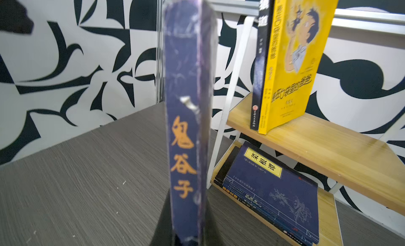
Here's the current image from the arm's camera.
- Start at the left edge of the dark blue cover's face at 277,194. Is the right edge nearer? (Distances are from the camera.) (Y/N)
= N
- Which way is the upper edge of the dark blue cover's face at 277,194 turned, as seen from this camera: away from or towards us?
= away from us
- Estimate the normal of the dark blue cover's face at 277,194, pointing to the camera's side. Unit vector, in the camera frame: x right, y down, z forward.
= x=0.15, y=-0.75, z=-0.64
